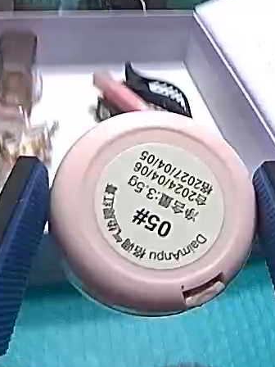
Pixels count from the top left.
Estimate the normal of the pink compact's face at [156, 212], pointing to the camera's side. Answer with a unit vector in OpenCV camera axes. x=0.16, y=-0.32, z=-0.93
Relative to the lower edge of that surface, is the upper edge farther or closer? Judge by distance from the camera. farther
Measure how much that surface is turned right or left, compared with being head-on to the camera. right by 12°
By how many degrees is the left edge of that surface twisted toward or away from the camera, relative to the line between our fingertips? toward the camera by 9°
